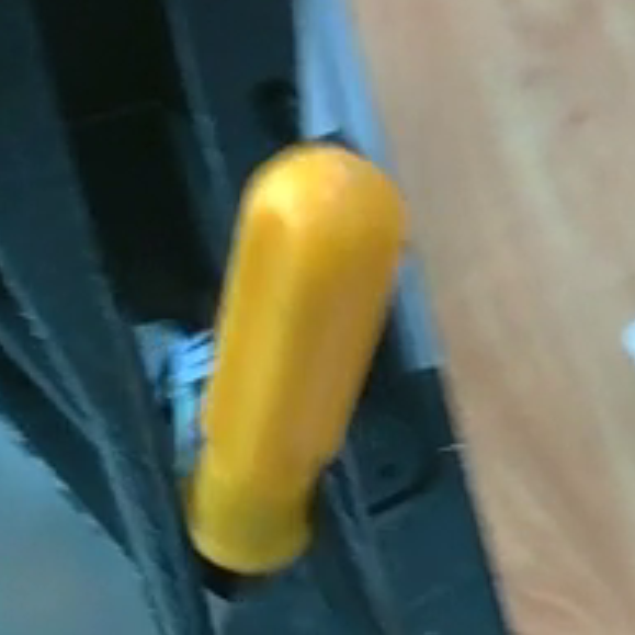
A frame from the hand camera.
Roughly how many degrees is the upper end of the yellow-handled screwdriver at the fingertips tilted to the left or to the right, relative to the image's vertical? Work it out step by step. Ends: upper column 346, row 148; lower column 231, row 574
Result: Right by 15°
